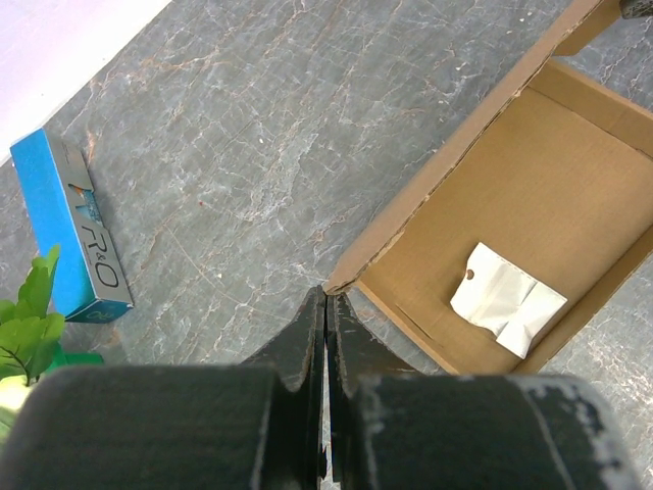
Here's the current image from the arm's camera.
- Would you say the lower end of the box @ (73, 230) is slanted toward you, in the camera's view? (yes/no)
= Yes
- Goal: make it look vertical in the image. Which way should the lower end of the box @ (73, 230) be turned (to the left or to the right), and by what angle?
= Turn it left by 19 degrees
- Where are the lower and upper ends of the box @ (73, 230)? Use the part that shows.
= (104, 323) and (38, 129)
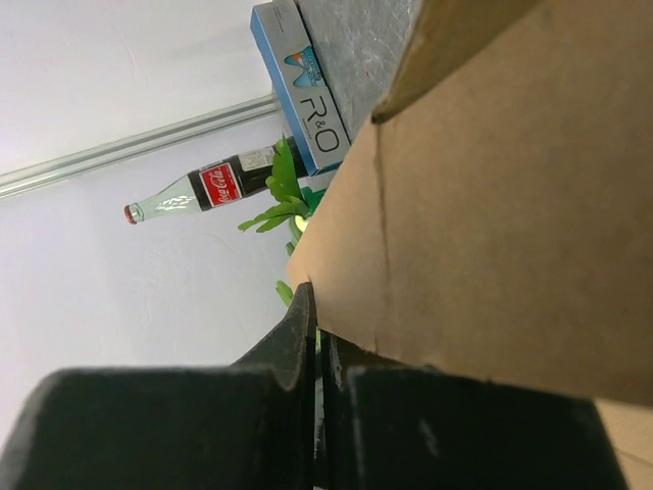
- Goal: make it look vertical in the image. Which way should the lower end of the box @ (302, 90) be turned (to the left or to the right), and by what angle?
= Turn it left by 20 degrees
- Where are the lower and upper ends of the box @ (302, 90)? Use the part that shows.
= (331, 169) and (268, 0)
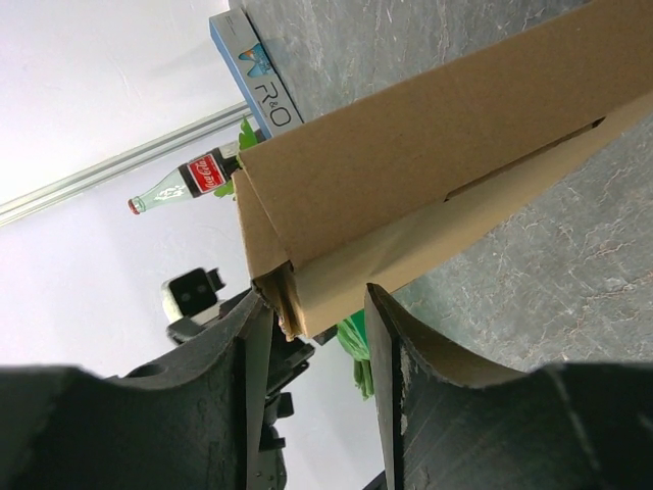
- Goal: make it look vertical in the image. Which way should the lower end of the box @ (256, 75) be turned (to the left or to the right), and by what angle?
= Turn it left by 27 degrees
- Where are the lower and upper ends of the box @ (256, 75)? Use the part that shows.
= (285, 133) and (223, 10)
